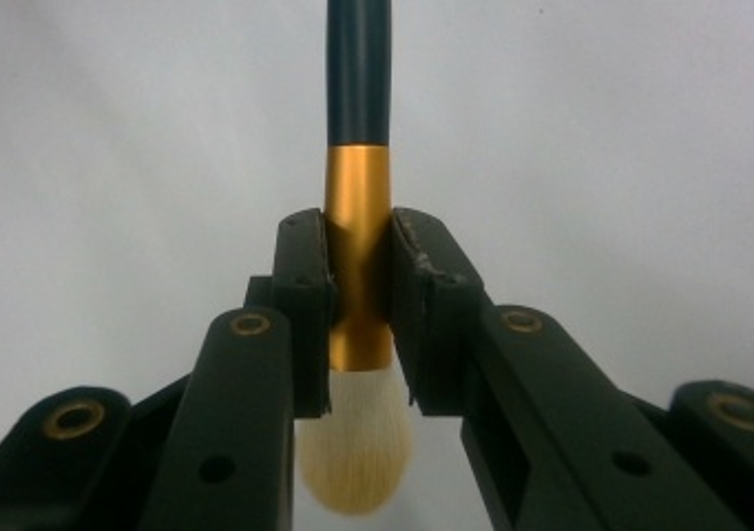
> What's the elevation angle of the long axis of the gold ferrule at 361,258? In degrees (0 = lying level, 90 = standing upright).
29 deg
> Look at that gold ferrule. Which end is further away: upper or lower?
Lower
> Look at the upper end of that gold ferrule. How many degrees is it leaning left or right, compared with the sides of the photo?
2 deg left
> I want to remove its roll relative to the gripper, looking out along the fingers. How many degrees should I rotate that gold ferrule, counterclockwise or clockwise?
Turn it 3 deg clockwise
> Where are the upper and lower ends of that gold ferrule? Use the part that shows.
358,146 and 364,370
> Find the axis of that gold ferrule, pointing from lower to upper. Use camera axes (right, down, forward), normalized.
(-0.02, -0.95, -0.31)
